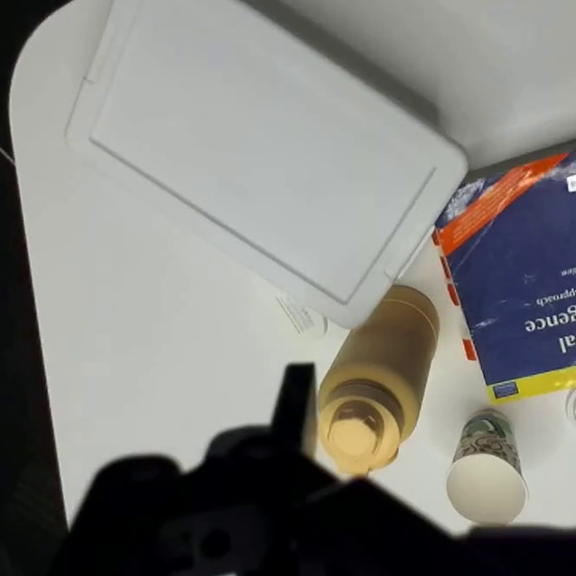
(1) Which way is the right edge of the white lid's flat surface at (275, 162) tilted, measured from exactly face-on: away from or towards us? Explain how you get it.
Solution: Normal (right, down, forward): [-0.29, 0.33, -0.90]
Result: Towards
